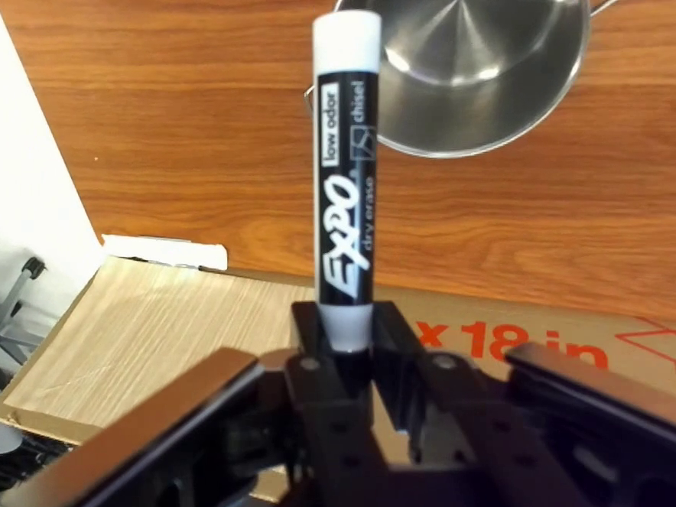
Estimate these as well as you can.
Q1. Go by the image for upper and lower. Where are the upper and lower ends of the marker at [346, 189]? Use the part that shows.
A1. [347, 10] and [346, 352]

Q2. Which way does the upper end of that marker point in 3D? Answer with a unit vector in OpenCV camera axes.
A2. [0.00, -0.98, -0.18]

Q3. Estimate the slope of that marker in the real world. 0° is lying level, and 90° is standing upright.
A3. 29°

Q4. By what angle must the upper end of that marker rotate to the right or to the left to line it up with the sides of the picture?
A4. 0°

